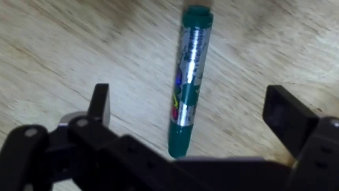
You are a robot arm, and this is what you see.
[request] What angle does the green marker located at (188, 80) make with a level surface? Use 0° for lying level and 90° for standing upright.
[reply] 2°
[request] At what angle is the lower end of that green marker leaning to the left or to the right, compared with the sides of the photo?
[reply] 9° to the left
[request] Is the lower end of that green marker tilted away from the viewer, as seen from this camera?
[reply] yep
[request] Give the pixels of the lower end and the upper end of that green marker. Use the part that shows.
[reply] (176, 158) and (199, 5)
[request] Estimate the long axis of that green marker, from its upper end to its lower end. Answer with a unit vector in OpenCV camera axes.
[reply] [-0.12, 0.86, 0.49]
